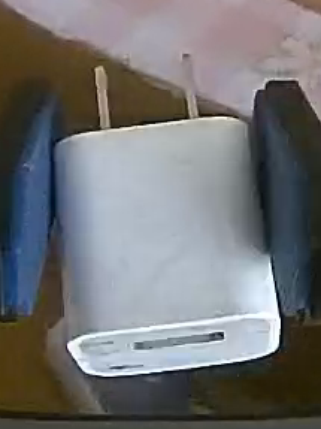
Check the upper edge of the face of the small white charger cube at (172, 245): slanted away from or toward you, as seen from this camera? away
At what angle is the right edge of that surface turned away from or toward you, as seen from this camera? 2 degrees away
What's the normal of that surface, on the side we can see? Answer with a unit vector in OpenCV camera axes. (0.02, -0.36, -0.93)
